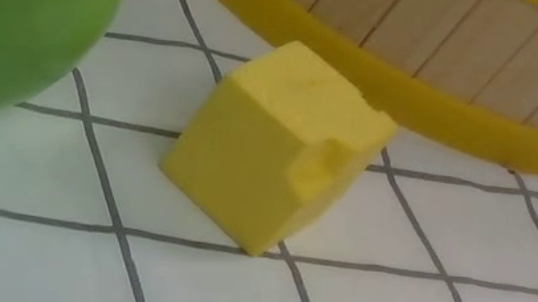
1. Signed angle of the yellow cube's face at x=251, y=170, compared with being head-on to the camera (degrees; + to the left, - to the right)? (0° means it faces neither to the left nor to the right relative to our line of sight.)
31
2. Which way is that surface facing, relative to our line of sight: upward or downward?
down
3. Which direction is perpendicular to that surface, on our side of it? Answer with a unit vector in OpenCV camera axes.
x=-0.49, y=0.28, z=-0.83
